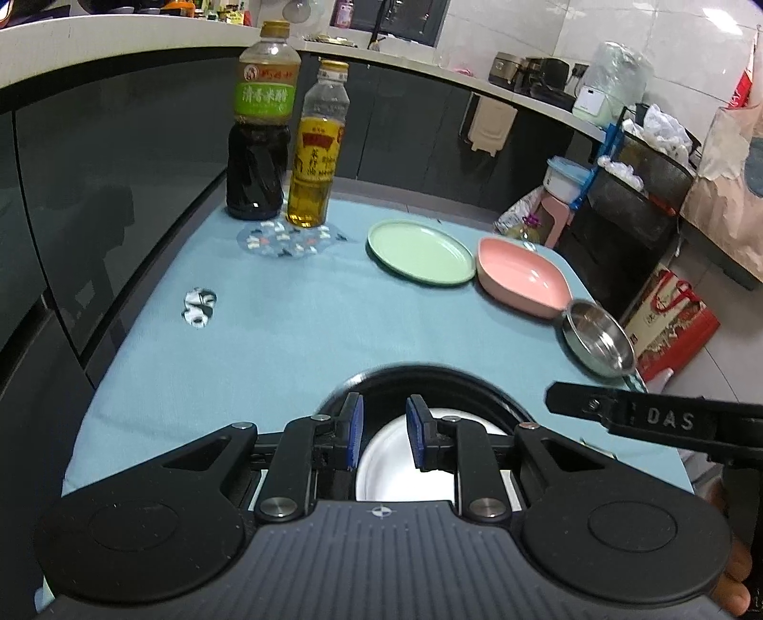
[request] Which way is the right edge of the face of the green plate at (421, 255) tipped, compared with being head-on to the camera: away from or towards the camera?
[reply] away from the camera
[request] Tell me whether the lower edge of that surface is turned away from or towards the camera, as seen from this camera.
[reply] towards the camera
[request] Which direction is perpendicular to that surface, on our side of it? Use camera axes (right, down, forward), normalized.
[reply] [0.21, -0.73, -0.65]
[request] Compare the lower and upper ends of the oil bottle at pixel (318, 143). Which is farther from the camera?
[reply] the lower end
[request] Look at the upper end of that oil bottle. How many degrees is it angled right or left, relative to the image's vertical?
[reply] 11° right
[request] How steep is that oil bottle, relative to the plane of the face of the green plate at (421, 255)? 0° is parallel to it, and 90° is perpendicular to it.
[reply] 85°
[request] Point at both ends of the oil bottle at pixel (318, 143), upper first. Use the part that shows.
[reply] (336, 61) and (304, 227)
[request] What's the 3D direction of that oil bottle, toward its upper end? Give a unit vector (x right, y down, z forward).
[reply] [0.24, -0.78, -0.58]
